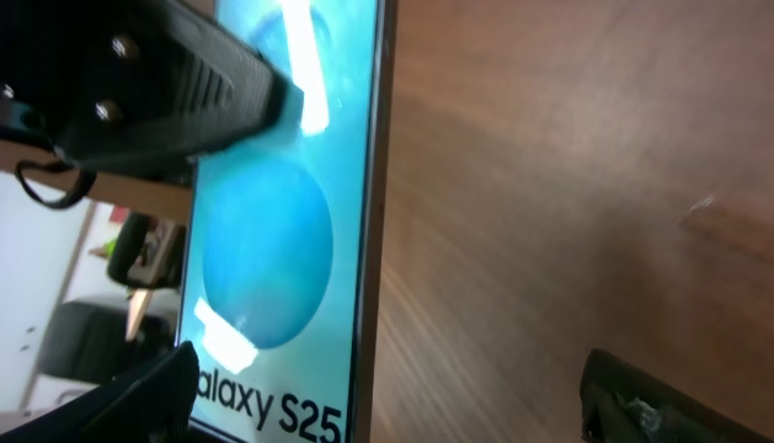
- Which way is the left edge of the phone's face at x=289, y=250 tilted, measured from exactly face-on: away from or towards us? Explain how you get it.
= Normal (right, down, forward): (-0.51, -0.11, -0.85)
Result: Away
